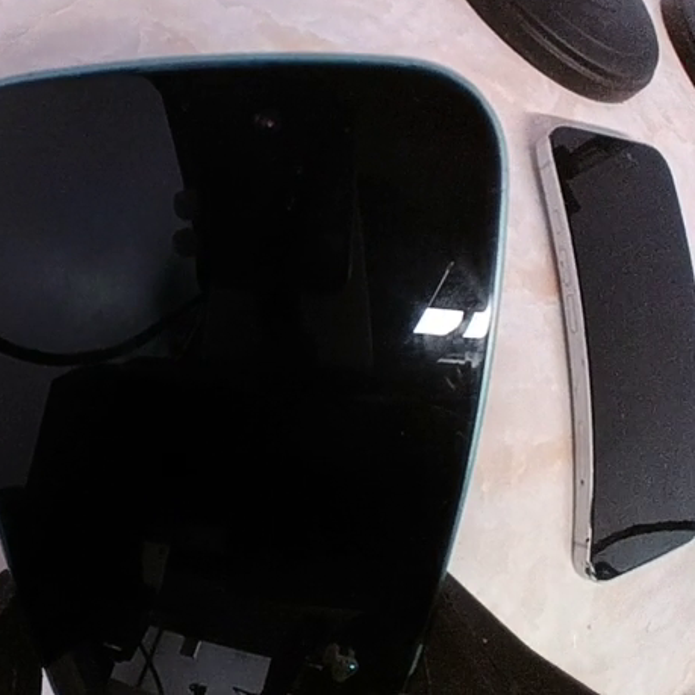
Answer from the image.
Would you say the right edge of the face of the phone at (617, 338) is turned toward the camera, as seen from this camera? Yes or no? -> no
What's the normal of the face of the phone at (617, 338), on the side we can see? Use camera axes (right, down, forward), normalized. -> (0.34, -0.10, -0.93)
